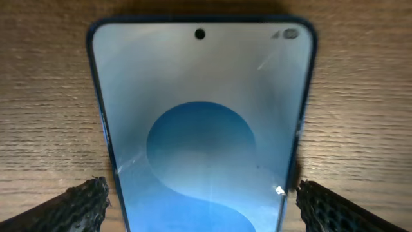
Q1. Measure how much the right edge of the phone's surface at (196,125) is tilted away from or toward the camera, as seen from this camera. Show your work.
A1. Normal (right, down, forward): (0.00, 0.39, -0.92)
Result: 3 deg toward

